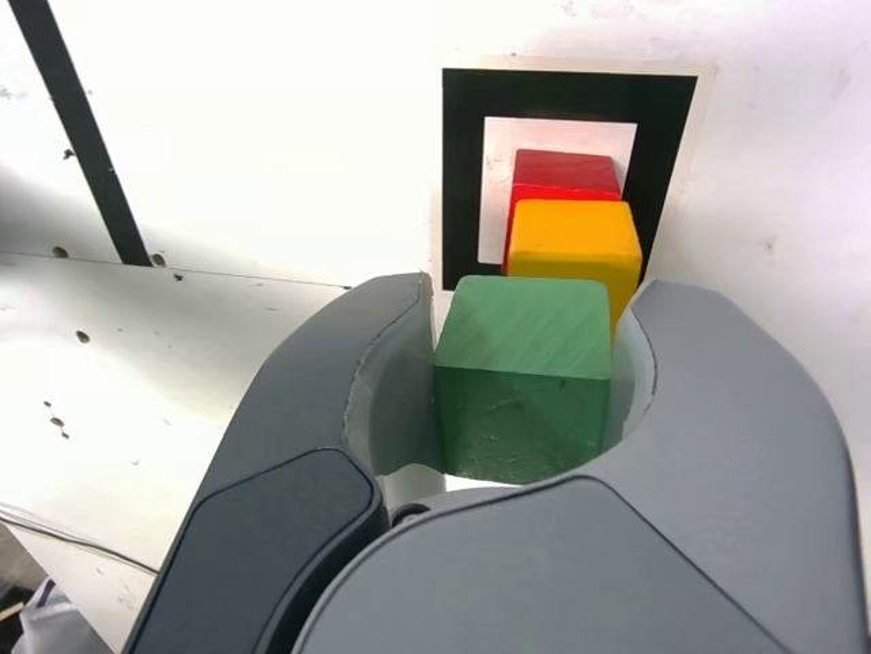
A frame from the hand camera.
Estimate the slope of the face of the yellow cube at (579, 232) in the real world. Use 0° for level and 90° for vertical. 85 degrees
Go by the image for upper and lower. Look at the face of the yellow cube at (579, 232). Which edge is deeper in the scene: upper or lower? the upper edge
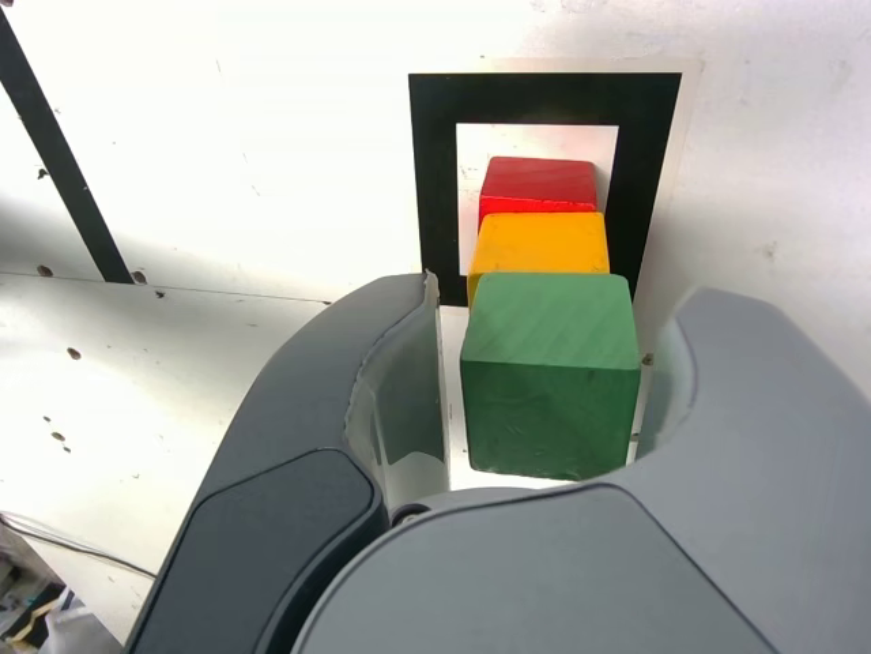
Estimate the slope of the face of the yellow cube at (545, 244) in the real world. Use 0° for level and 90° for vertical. 89 degrees
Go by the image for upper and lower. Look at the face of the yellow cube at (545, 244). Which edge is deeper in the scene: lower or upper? the upper edge
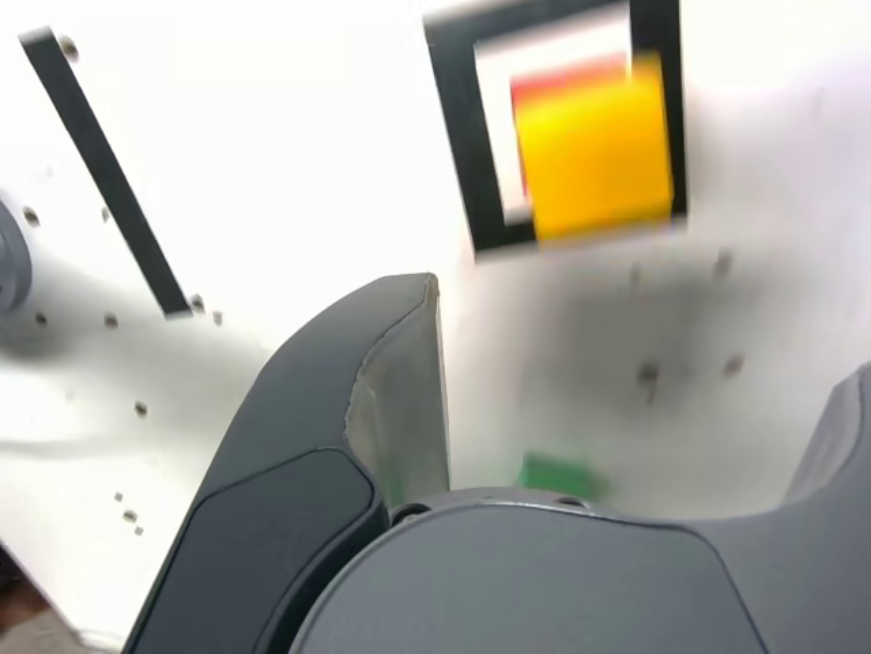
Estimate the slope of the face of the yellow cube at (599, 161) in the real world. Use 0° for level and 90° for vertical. 2 degrees
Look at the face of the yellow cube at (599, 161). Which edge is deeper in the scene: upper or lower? the lower edge
